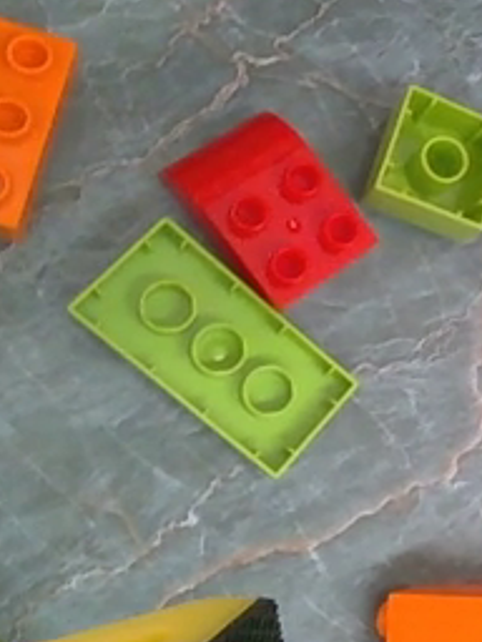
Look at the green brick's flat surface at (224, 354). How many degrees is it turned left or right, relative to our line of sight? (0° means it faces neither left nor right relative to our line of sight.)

right by 4 deg

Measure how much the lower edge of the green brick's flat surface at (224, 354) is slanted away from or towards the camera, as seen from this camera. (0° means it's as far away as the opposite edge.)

towards by 5 deg

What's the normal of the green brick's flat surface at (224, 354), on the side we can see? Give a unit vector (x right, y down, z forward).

[0.08, -0.12, -0.99]

